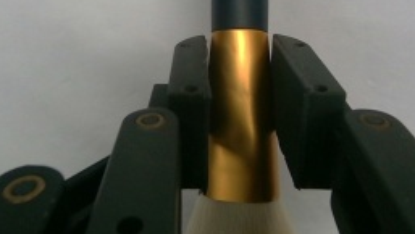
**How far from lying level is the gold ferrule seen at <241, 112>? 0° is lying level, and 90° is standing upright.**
9 degrees.

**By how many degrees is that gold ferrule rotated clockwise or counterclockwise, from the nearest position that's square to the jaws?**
0 degrees.

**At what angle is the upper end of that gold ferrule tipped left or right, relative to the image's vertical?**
1 degree left.

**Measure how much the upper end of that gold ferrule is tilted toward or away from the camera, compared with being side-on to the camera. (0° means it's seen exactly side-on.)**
3 degrees away.

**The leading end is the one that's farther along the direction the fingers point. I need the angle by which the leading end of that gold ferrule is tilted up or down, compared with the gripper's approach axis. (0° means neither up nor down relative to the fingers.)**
59 degrees up.

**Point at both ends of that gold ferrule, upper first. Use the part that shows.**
<240, 29> and <242, 201>

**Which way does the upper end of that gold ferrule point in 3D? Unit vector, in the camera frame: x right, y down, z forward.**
x=0.01, y=-1.00, z=0.04

